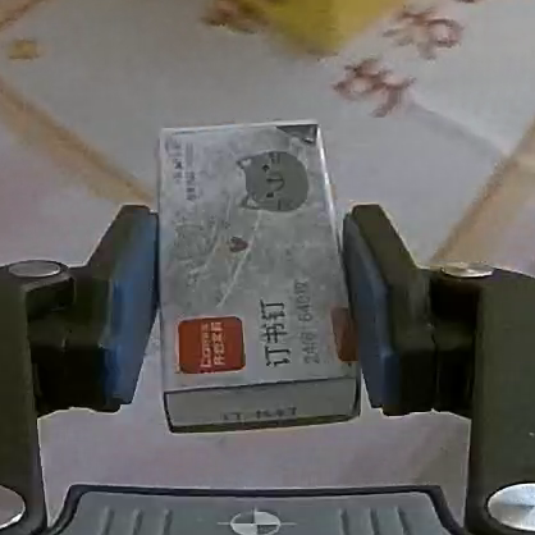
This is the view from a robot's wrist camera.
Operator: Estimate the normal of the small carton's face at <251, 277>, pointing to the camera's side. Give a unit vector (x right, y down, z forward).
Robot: [0.00, -0.56, -0.83]
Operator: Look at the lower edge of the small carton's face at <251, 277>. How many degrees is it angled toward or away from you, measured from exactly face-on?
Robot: toward me by 34 degrees
